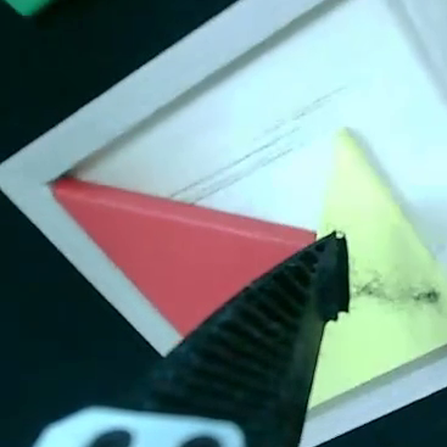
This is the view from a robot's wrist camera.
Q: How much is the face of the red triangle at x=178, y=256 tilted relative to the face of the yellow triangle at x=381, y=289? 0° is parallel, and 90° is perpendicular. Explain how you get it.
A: Normal (right, down, forward): (-0.23, 0.52, -0.82)
Other normal: (-0.24, 0.46, -0.85)
Result: 4 degrees
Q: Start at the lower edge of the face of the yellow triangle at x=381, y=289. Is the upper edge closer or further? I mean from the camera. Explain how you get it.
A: Normal (right, down, forward): (-0.24, 0.46, -0.85)
Result: closer
